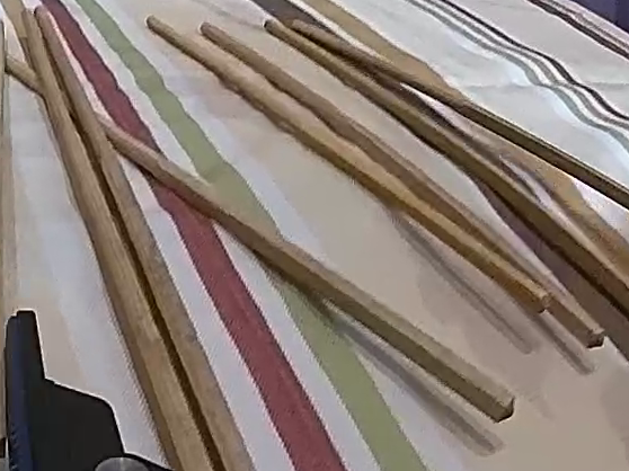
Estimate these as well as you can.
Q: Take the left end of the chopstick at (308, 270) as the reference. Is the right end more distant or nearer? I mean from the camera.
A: nearer
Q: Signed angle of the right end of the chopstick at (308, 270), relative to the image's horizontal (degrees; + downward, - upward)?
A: 35
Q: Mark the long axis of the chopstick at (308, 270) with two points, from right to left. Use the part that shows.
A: (508, 416) and (97, 130)
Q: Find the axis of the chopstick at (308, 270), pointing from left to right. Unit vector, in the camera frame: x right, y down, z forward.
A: [0.78, 0.50, -0.37]
